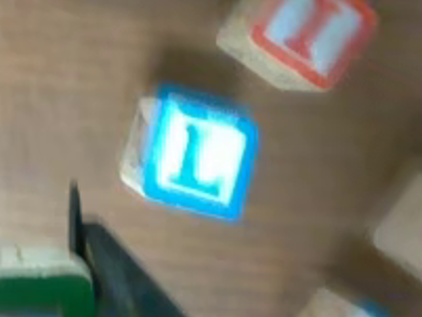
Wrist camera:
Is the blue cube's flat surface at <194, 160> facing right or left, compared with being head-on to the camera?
Right
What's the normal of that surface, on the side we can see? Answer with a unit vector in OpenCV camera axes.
(0.31, 0.11, -0.94)
